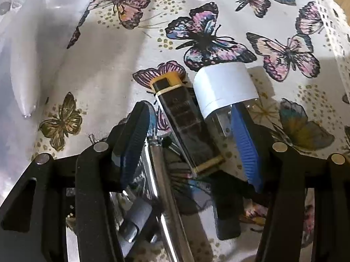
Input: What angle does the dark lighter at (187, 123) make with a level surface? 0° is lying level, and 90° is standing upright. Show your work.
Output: Ends: upper (163, 73); lower (212, 173)
Axis, lower to upper (right, down, forward): [-0.39, -0.88, 0.25]
Up: [-0.03, -0.23, -0.97]
Result: 2 deg
